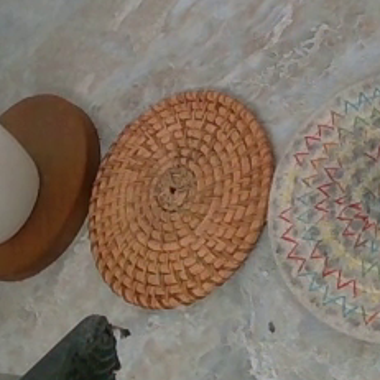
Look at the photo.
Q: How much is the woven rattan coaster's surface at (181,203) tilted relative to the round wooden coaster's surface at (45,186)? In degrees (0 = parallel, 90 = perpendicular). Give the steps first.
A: Normal (right, down, forward): (-0.58, -0.30, -0.76)
Other normal: (-0.58, -0.30, -0.76)
Result: 0°.
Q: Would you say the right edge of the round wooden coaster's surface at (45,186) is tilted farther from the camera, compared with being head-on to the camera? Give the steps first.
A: Normal (right, down, forward): (-0.58, -0.30, -0.76)
Result: No.
